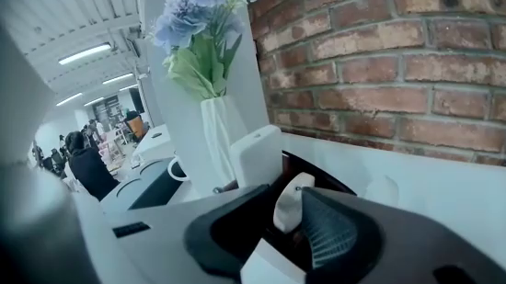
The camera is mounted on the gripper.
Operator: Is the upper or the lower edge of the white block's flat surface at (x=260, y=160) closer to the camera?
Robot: Upper.
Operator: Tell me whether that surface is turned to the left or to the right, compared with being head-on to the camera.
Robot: Right.
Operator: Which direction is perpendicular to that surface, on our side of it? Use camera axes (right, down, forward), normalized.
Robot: [0.64, 0.26, -0.72]
